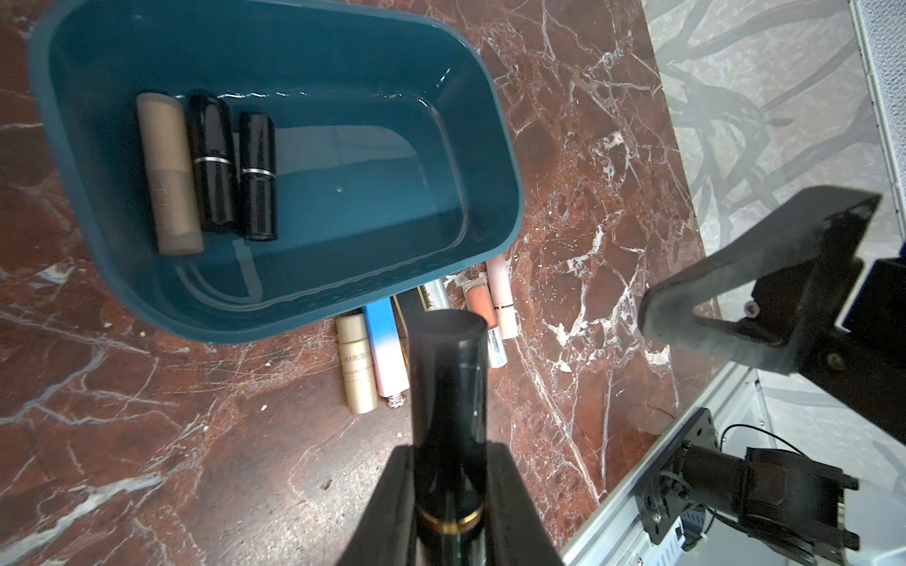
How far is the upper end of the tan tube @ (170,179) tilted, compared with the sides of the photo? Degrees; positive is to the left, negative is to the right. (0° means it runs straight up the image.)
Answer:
8
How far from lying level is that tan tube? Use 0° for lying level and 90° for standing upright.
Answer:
2°
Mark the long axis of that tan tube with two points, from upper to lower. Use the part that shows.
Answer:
(159,93) and (181,255)
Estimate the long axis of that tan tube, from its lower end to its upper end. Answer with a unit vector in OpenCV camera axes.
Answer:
x=-0.15, y=-0.99, z=0.00
